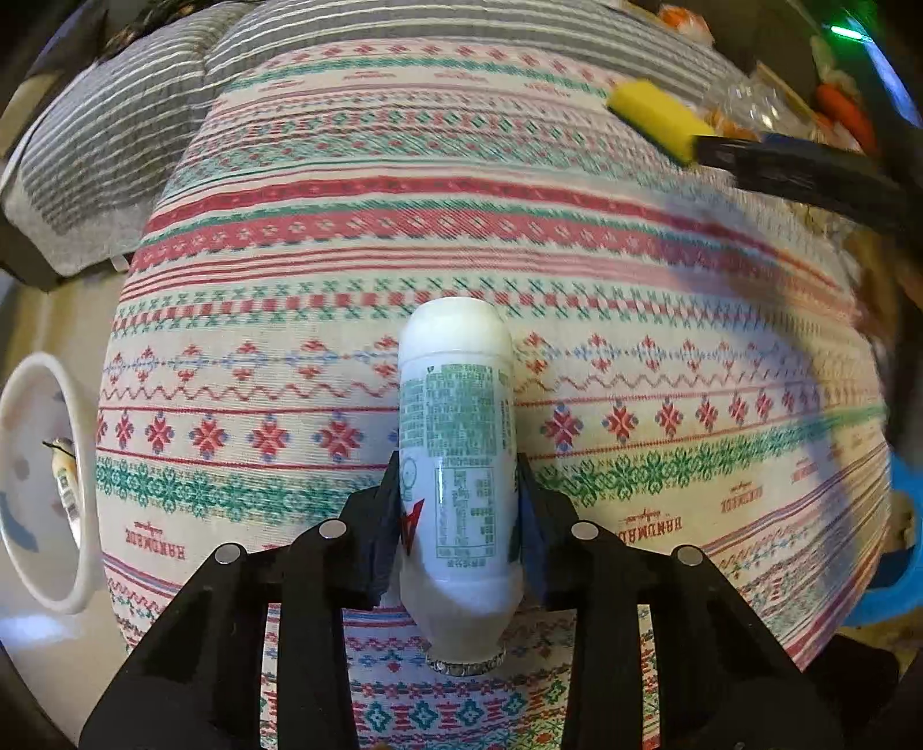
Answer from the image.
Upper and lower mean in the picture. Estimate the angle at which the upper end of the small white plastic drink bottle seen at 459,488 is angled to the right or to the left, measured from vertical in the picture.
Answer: left by 1 deg
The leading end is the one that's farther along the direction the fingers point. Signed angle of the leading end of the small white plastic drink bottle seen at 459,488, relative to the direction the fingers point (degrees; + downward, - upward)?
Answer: -59
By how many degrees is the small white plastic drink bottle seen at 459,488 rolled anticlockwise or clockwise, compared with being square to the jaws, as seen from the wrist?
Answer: anticlockwise by 1 deg
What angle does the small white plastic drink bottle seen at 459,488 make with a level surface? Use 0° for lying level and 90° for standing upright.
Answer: 1 deg
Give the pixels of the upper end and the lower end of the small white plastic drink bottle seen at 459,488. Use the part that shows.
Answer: 458,296 and 461,675
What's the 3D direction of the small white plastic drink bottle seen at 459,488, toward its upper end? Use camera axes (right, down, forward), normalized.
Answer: (-0.01, -0.96, 0.28)
